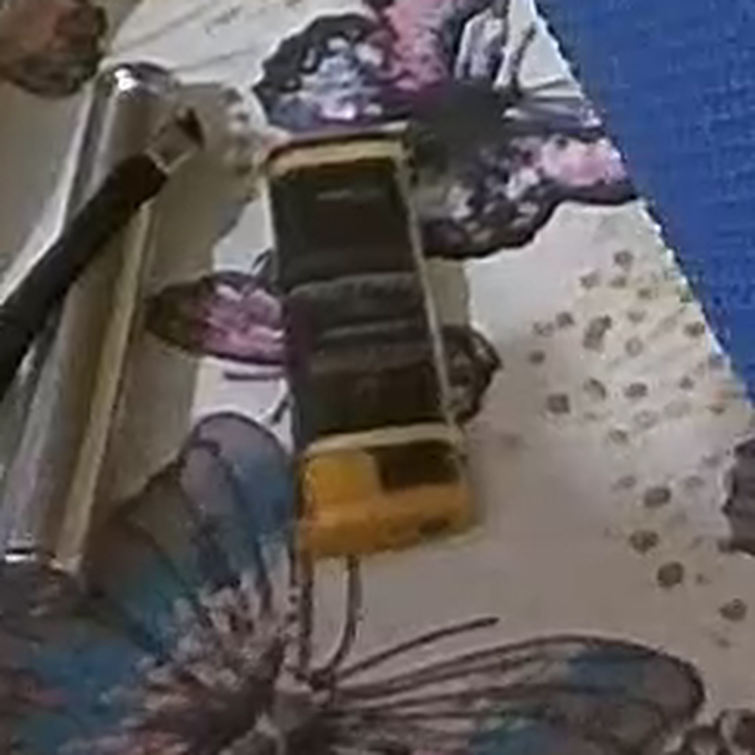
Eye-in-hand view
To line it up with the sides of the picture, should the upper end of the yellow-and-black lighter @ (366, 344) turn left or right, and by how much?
Turn it right by 10°
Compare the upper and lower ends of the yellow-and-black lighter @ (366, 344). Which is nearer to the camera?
Lower
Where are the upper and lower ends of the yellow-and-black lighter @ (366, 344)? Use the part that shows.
(327, 134) and (400, 552)
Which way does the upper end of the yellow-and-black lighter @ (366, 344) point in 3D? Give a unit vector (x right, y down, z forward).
(-0.16, -0.79, 0.59)
